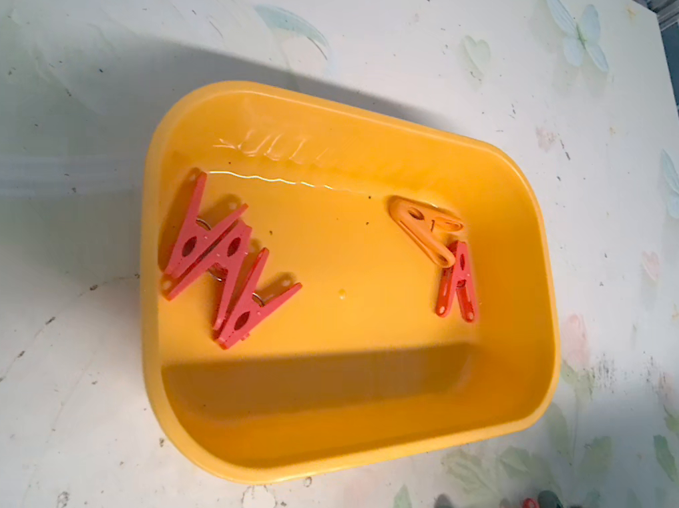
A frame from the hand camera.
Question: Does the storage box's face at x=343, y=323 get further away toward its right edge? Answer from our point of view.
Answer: yes

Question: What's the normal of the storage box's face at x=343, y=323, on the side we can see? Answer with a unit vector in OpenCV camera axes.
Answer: [0.49, -0.18, -0.85]

